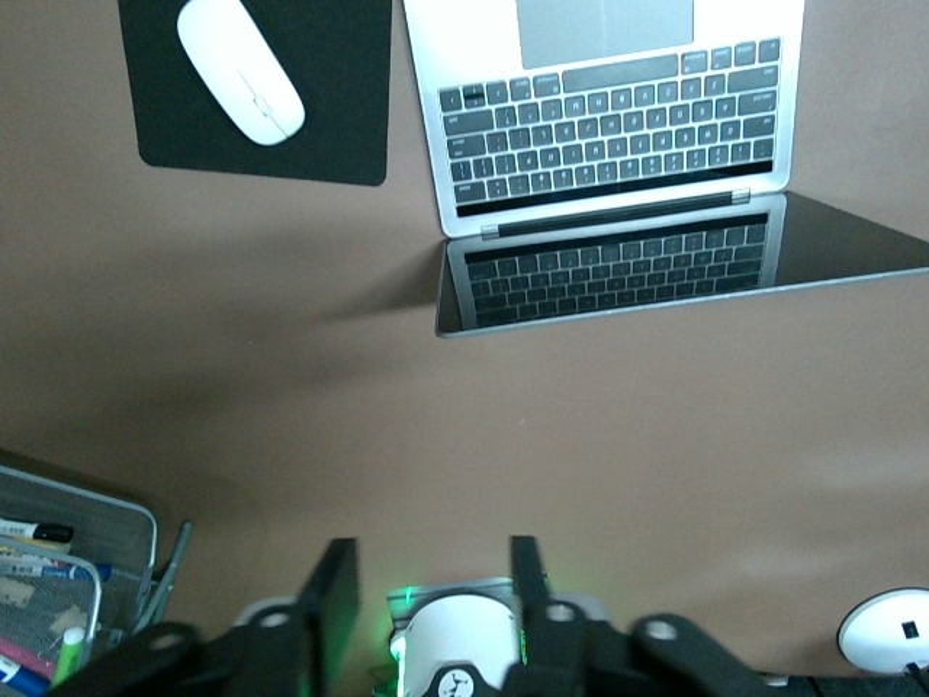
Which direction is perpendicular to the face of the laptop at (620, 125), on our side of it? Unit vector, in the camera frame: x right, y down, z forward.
(0.02, 0.41, -0.91)
